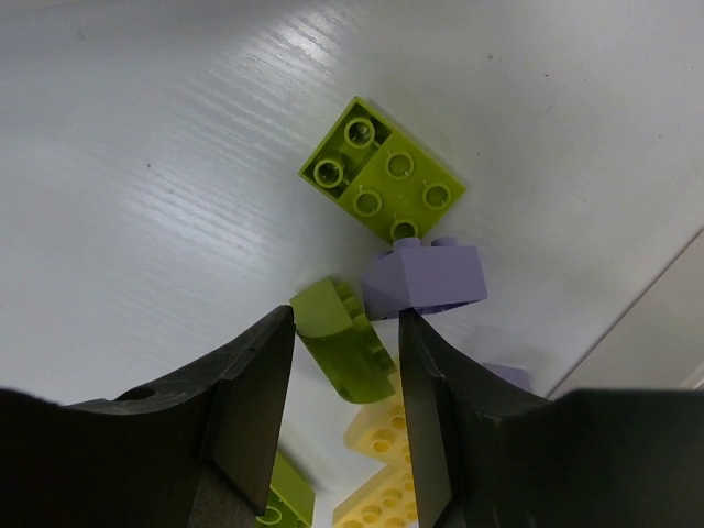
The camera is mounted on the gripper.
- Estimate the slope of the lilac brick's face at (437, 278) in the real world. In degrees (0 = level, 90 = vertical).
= 51 deg
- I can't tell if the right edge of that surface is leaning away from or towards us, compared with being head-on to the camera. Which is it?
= away
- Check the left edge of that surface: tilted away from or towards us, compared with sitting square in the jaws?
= towards
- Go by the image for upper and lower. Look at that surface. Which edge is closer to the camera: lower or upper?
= lower
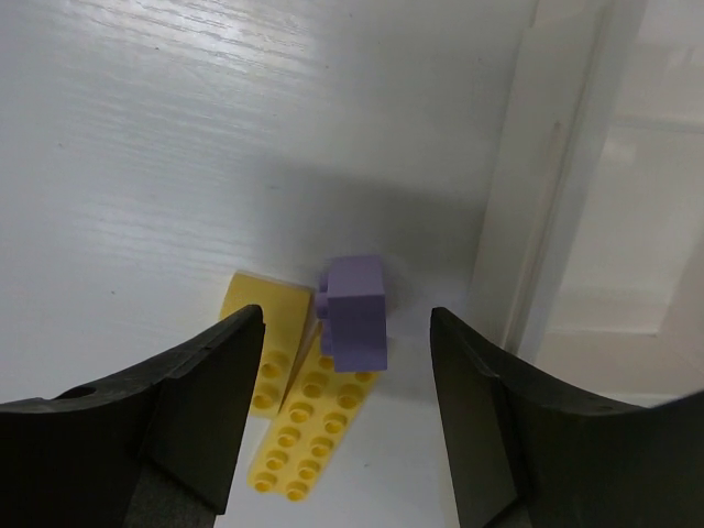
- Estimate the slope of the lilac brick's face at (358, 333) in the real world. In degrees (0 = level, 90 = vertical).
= 1 deg
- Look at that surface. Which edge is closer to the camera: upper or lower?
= upper
